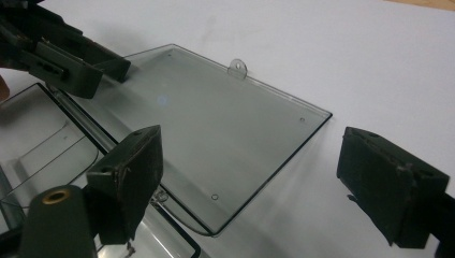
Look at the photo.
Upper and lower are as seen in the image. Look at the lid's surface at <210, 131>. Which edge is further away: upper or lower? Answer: Upper.
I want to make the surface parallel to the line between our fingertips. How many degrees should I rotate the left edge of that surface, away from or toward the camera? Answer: Turn it toward the camera by 8 degrees.
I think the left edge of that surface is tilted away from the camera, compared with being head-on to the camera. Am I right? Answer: Yes.
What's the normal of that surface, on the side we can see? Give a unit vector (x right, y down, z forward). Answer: [-0.14, -0.61, -0.78]
